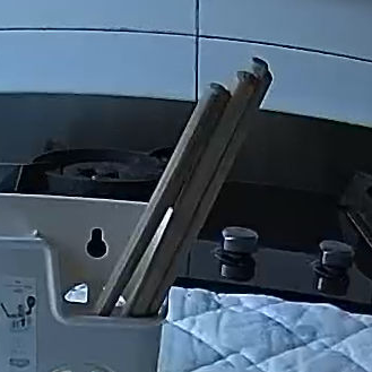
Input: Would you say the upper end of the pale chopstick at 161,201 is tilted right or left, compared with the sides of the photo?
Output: Right.
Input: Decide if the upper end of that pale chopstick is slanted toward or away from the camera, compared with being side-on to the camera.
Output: Toward.
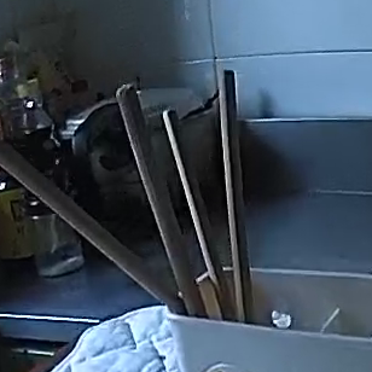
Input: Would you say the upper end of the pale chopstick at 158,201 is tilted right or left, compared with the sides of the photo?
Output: Left.
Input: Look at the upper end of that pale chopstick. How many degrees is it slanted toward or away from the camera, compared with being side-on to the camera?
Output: 16° toward.
